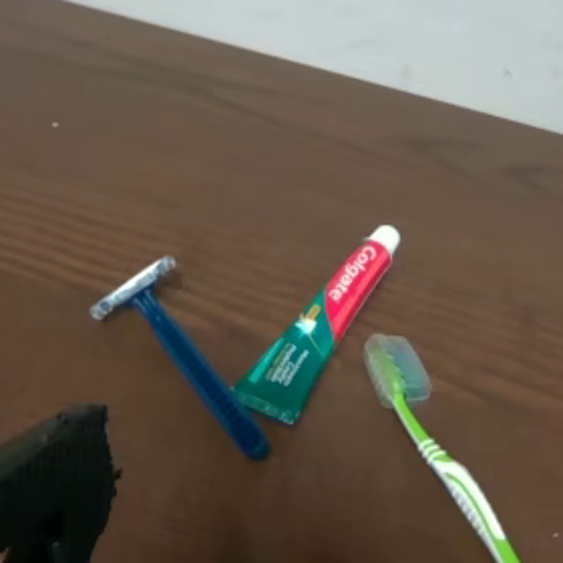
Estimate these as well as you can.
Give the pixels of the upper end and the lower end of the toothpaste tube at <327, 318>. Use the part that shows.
<392, 228> and <258, 415>
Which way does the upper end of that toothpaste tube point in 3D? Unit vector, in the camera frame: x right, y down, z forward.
(0.52, -0.61, 0.60)
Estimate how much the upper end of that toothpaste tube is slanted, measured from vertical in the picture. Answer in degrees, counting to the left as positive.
-36
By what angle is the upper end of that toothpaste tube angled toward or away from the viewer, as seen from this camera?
38° away from the viewer
